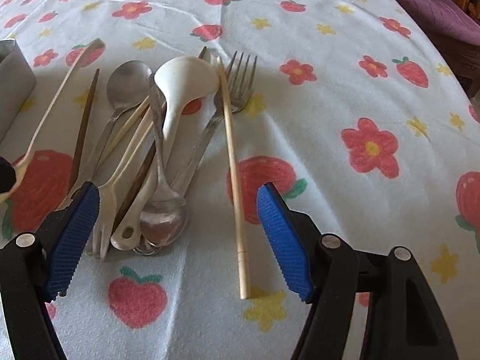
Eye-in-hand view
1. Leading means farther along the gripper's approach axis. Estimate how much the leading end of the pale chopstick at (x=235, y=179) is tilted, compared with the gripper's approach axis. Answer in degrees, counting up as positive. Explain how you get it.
Ends: upper (x=219, y=59); lower (x=244, y=299)
Axis, lower to upper (right, down, forward): (-0.11, -0.90, 0.41)
Fingers: (-0.21, -0.46, 0.86)
Result: 37
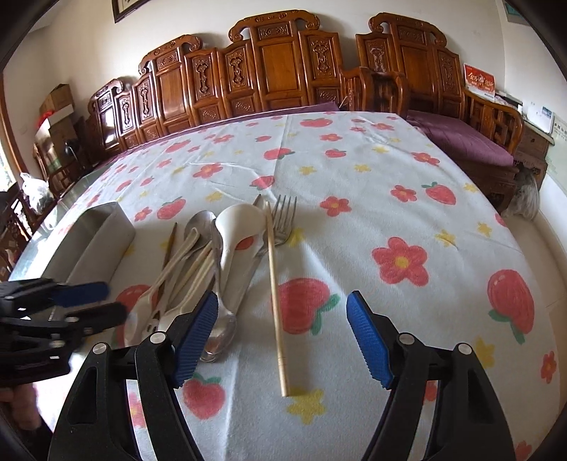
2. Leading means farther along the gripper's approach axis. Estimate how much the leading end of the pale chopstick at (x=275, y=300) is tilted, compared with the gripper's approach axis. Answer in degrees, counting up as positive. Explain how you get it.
Ends: upper (x=267, y=203); lower (x=285, y=396)
Axis, lower to upper (right, down, forward): (-0.10, -0.71, 0.70)
Fingers: (-0.01, -0.22, 0.98)
Result: 33
